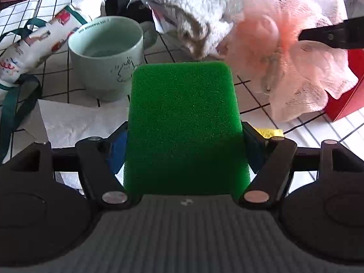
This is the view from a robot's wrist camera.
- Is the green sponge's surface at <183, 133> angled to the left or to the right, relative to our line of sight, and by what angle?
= Left by 2 deg.
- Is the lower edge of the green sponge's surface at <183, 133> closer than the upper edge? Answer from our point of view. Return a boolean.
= True
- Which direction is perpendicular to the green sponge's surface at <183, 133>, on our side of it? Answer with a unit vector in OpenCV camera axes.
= x=-0.04, y=-0.35, z=-0.94
